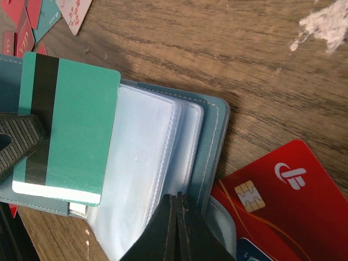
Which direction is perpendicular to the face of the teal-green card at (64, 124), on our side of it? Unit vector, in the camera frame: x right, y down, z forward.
(0.04, 0.13, -0.99)
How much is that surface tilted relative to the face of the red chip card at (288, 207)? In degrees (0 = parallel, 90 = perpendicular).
41°.
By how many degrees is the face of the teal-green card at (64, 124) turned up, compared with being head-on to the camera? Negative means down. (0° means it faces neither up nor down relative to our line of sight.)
-7
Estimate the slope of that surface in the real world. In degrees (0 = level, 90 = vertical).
41°.
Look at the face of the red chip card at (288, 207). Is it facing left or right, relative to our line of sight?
Left.
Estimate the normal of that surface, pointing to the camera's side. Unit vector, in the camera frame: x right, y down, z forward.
(-0.61, 0.00, -0.79)
